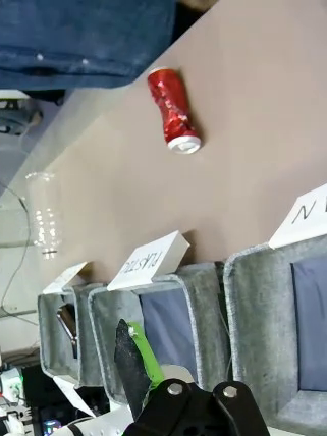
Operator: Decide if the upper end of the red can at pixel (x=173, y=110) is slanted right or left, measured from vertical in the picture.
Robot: Left.
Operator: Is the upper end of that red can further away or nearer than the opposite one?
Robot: Further away.
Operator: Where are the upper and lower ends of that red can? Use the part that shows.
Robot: (x=161, y=67) and (x=184, y=154)
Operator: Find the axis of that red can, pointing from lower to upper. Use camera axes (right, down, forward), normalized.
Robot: (-0.15, -0.98, 0.11)
